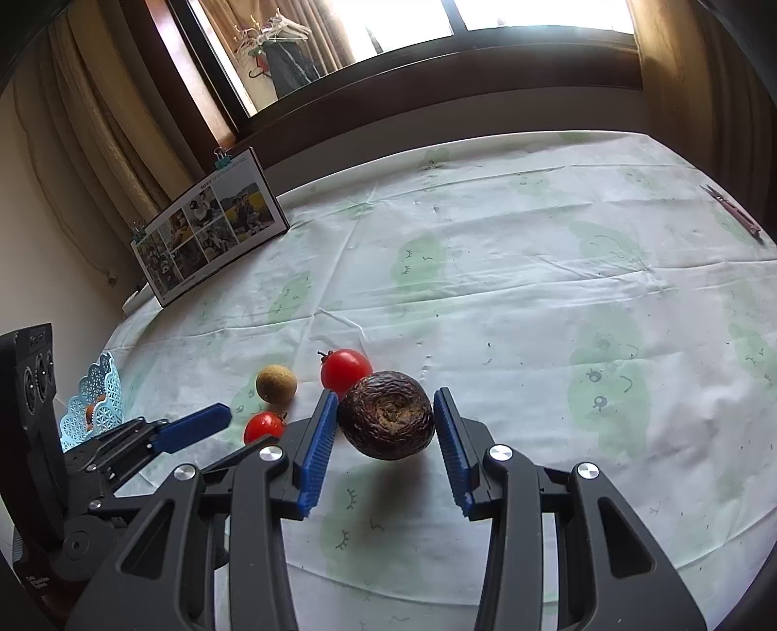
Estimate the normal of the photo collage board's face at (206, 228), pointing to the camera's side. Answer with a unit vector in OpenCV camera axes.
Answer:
(0.07, 0.41, -0.91)
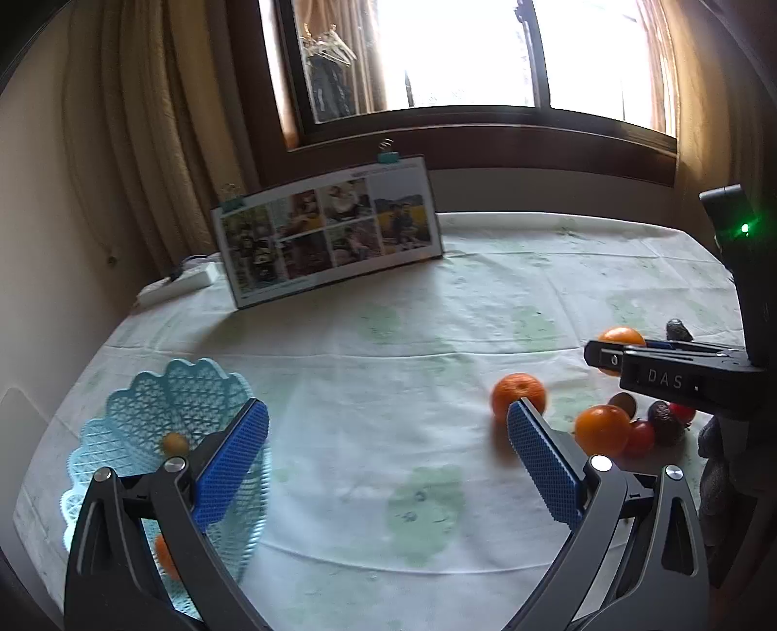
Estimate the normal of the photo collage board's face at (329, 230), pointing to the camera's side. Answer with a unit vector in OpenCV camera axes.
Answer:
(0.18, 0.28, -0.94)
